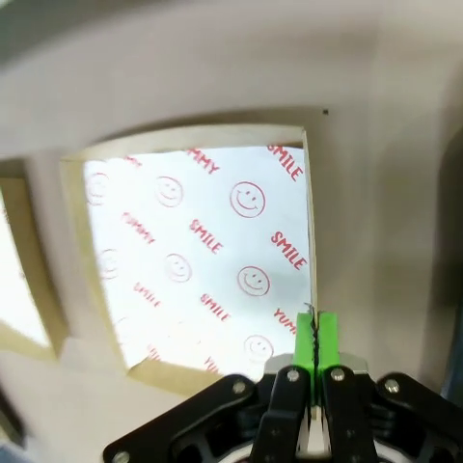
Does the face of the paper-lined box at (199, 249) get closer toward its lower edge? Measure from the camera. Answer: No
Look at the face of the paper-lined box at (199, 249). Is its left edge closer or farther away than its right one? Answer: Farther away
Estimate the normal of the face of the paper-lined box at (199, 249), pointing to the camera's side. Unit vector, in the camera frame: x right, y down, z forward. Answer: x=-0.29, y=0.32, z=-0.90
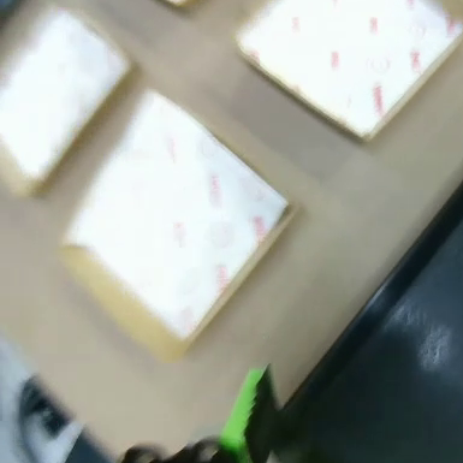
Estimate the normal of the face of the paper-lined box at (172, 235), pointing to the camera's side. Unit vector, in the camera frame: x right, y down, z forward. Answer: x=-0.26, y=-0.08, z=-0.96
